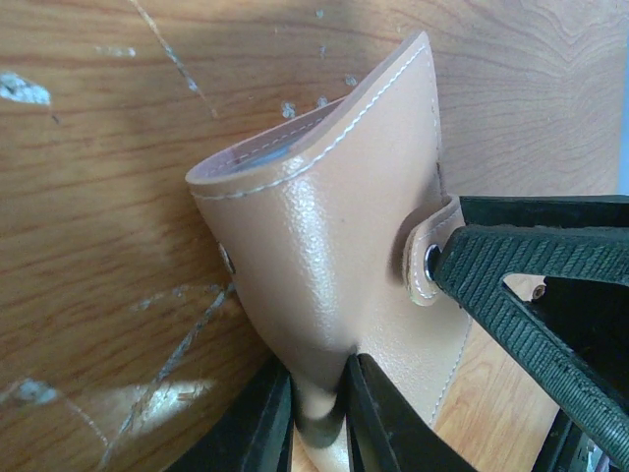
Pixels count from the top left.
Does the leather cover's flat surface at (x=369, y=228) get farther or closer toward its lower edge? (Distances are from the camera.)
Farther.
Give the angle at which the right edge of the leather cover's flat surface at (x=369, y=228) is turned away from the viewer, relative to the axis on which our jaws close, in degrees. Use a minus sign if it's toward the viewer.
48
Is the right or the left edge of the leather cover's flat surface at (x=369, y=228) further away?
Right.
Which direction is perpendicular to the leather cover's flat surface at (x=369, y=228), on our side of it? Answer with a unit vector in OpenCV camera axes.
[0.74, 0.13, -0.66]
